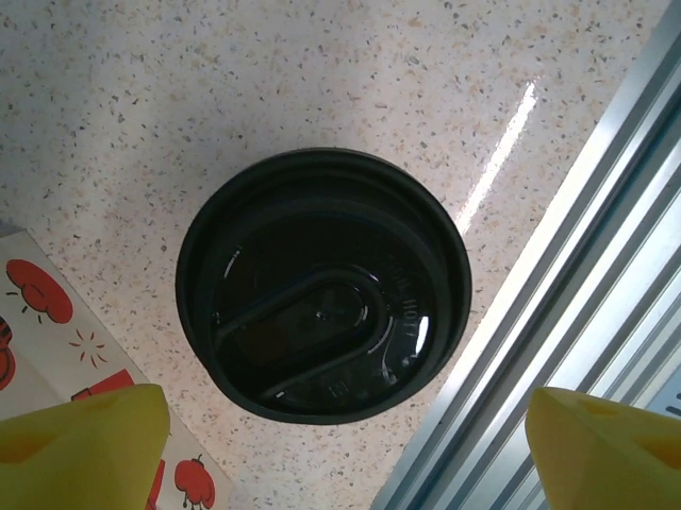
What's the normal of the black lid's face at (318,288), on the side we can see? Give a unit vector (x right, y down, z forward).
[0.03, 0.28, -0.96]
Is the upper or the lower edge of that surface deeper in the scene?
the lower edge
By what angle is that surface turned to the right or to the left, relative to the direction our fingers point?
3 deg to the right
